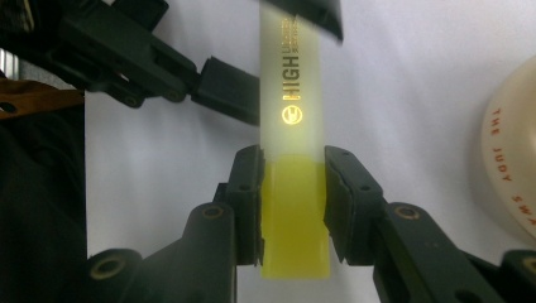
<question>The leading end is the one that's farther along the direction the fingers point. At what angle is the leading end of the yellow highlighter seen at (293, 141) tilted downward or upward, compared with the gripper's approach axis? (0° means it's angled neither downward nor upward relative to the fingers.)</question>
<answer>up by 62°</answer>
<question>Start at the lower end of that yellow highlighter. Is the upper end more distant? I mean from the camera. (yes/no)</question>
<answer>yes</answer>
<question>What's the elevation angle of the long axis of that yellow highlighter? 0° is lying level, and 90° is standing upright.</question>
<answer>4°</answer>
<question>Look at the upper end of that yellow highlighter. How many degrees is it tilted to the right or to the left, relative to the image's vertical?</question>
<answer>left by 1°</answer>
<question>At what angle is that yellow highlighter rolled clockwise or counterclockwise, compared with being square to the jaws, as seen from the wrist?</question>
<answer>0°</answer>
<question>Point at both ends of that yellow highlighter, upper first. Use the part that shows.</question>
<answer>(291, 0) and (294, 278)</answer>
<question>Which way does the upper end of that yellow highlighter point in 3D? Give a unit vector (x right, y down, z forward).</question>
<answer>x=0.01, y=-0.98, z=0.17</answer>
